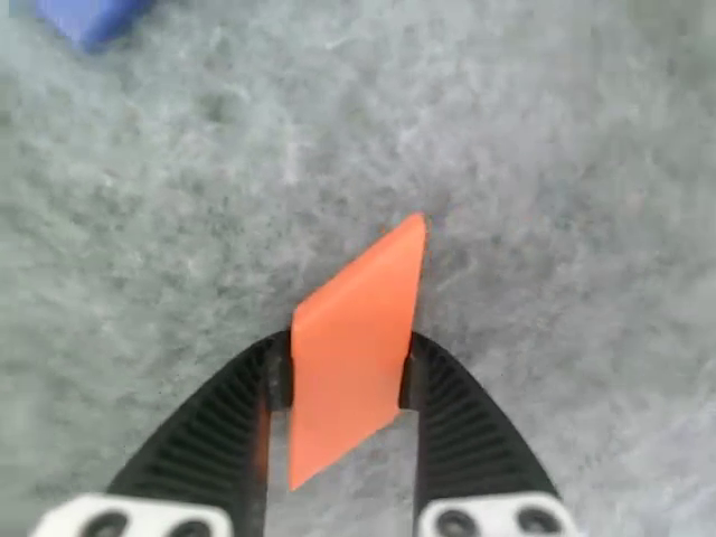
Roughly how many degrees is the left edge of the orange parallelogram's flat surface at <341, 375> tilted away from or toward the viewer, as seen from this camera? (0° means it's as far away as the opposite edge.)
8 degrees toward
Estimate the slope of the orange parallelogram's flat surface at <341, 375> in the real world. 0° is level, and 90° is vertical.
2 degrees
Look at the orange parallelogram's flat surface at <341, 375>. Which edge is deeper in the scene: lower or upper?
lower
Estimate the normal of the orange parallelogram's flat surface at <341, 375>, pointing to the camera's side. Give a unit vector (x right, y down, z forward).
[0.13, 0.44, -0.89]
